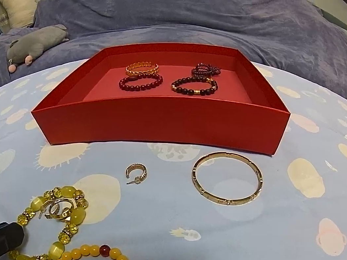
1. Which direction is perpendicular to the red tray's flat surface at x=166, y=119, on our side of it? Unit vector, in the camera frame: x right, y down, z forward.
(-0.08, 0.60, -0.79)
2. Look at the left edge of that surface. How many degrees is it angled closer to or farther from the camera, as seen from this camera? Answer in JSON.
{"direction": "farther", "degrees": 7}
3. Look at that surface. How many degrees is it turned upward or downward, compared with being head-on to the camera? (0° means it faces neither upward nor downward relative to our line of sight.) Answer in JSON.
{"direction": "down", "degrees": 34}
